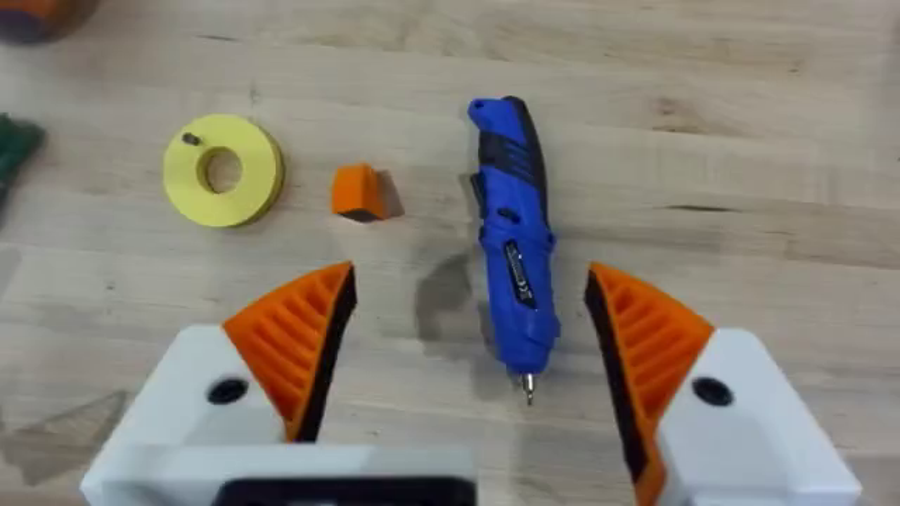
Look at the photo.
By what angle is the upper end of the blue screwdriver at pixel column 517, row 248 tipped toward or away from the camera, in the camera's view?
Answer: Away from the camera by 3°
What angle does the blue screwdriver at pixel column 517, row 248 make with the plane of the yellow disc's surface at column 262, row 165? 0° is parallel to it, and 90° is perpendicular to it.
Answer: 2°
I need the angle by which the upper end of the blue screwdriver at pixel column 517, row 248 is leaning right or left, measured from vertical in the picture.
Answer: Left by 5°
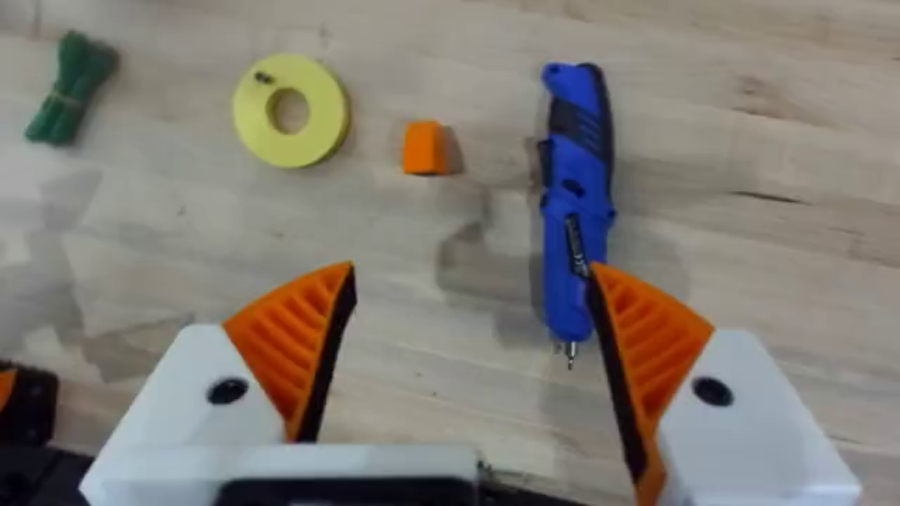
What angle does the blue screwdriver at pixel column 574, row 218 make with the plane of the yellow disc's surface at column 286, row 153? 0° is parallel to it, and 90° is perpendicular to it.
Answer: 2°
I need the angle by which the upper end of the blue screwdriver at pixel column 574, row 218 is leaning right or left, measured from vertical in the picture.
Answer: Right by 3°
